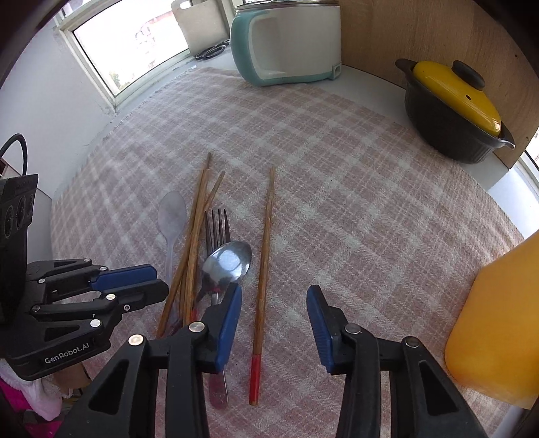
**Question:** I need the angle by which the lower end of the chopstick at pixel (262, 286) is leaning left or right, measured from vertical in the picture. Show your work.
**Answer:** Ends: lower (253, 405); upper (272, 166)
Result: left by 5 degrees

